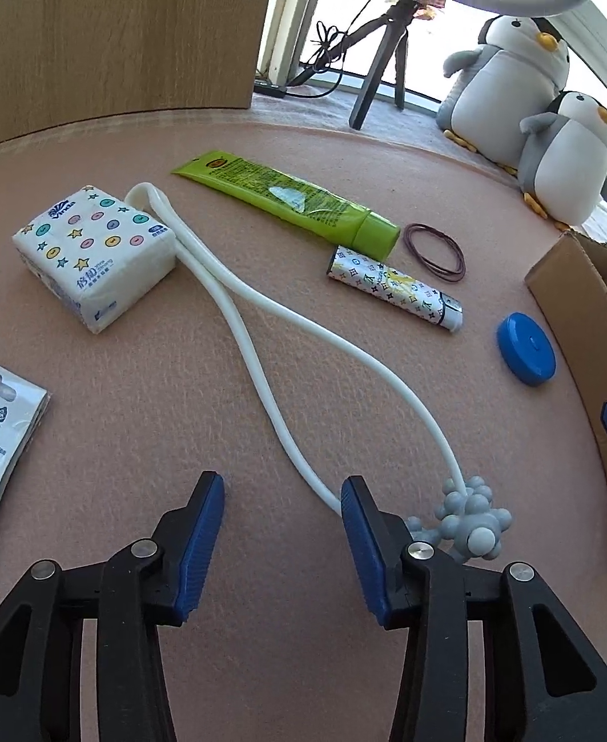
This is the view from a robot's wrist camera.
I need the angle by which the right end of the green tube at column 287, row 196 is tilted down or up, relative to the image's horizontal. Down by 23 degrees.
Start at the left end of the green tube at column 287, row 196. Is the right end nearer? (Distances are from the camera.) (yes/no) Yes.
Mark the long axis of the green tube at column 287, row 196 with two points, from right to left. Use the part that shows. column 392, row 248 and column 178, row 157
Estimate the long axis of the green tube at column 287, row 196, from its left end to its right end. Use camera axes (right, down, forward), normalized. (0.82, 0.54, -0.18)
